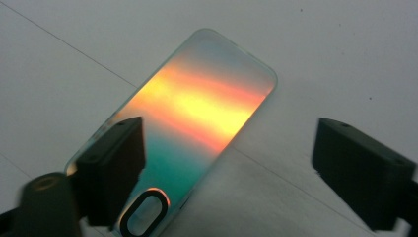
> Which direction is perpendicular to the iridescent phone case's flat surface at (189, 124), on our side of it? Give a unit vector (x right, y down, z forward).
(-0.02, -0.26, -0.97)
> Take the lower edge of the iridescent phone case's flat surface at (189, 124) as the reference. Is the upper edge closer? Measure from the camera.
no
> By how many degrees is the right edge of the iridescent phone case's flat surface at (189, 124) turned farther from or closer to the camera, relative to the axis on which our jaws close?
1 degree closer to the camera
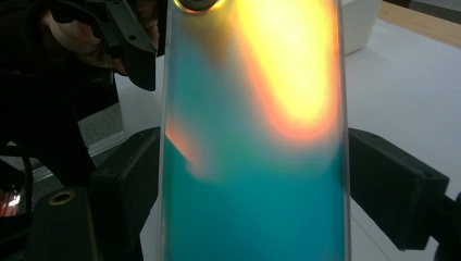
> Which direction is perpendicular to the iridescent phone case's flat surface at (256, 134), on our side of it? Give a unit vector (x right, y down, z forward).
(-0.02, -0.14, -0.99)
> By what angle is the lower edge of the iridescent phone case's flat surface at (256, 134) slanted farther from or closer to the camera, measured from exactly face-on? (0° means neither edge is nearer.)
7 degrees closer to the camera
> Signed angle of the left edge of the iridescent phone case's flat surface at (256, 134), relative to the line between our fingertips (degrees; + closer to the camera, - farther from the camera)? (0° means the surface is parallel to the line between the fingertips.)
-2
